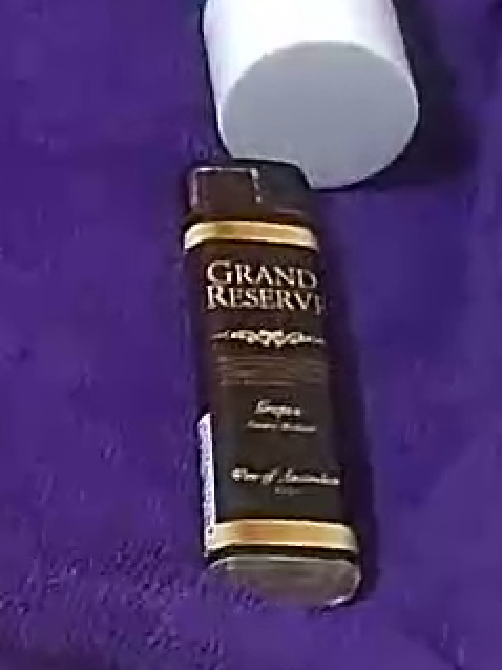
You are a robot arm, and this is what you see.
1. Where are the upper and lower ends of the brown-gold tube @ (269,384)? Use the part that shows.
(234,158) and (293,612)
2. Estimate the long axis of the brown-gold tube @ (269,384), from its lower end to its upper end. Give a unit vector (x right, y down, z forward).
(-0.10, -0.80, 0.59)
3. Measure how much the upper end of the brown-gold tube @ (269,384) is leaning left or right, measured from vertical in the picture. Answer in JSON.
{"direction": "left", "degrees": 7}
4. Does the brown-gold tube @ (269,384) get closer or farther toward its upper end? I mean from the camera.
Farther.
